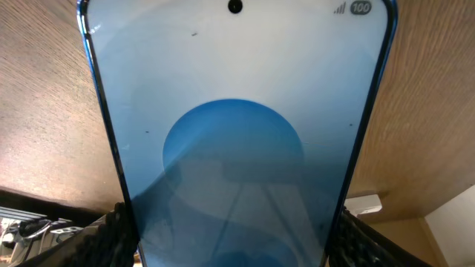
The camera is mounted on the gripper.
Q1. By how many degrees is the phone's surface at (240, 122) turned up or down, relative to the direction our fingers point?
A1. 1° down

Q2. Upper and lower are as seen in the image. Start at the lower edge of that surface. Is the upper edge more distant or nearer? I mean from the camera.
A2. nearer

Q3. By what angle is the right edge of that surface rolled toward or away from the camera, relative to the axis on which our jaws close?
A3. 1° toward

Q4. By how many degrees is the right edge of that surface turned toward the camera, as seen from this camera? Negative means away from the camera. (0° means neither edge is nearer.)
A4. 0

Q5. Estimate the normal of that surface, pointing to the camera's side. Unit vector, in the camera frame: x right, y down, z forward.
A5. x=-0.02, y=0.45, z=-0.89

